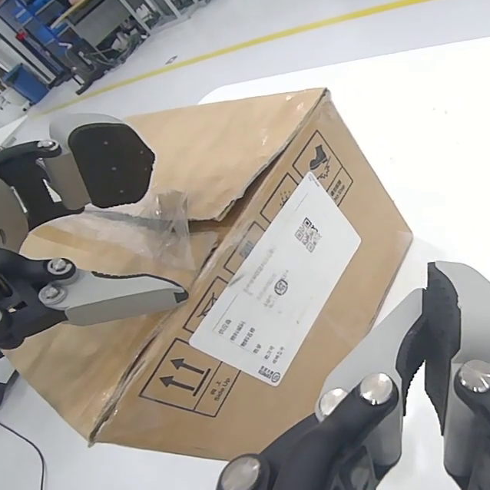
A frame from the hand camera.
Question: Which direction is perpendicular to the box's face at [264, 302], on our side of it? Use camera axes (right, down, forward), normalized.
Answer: [0.52, 0.09, -0.85]

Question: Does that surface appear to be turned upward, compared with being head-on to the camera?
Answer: no

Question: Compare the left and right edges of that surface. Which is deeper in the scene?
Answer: right

